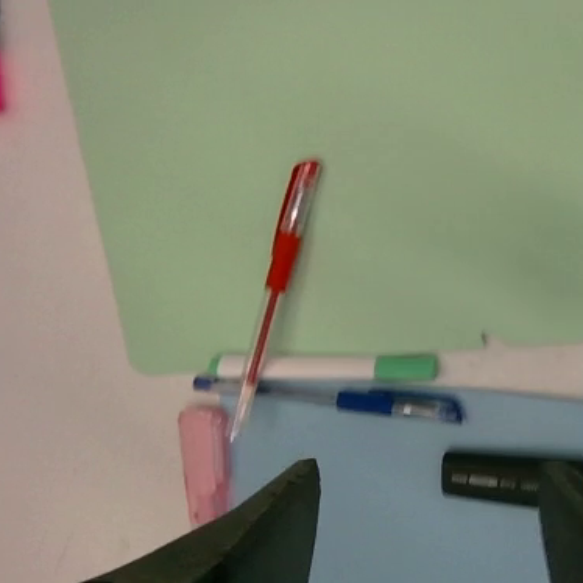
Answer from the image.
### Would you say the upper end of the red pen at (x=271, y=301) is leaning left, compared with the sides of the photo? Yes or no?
No

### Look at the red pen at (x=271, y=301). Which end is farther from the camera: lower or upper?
Lower

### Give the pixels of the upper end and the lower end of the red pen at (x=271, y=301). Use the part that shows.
(x=310, y=158) and (x=234, y=441)

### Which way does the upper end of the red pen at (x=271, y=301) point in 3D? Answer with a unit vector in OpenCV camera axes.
(0.27, -0.94, -0.21)

